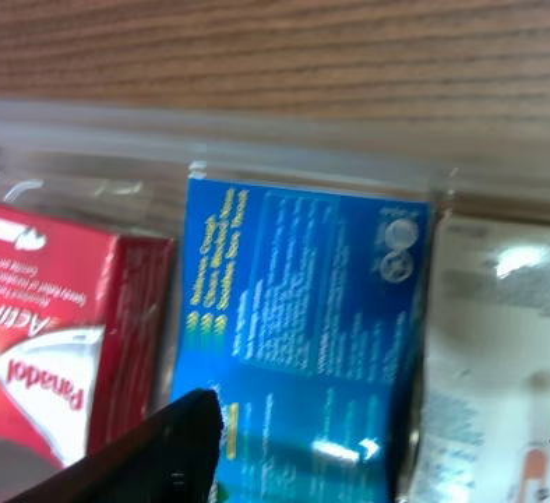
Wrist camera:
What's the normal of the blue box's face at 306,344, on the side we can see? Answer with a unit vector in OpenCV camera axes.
[-0.38, 0.02, -0.92]
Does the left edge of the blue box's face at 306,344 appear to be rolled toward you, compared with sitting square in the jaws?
no
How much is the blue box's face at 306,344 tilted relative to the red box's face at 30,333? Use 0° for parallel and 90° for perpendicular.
3°
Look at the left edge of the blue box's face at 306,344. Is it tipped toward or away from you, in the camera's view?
away
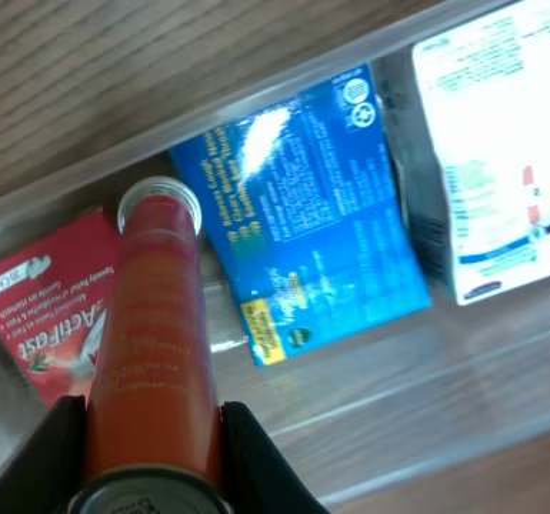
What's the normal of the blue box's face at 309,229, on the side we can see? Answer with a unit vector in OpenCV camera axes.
[0.21, 0.29, -0.93]
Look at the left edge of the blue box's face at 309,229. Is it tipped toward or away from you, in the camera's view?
toward
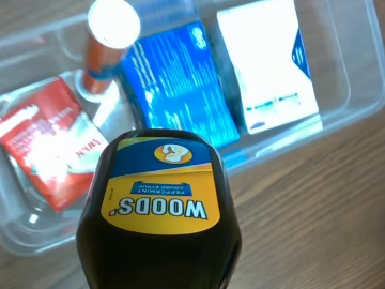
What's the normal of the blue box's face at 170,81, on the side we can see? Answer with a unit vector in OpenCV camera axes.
[0.27, -0.09, -0.96]
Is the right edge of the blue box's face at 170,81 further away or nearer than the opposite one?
further away
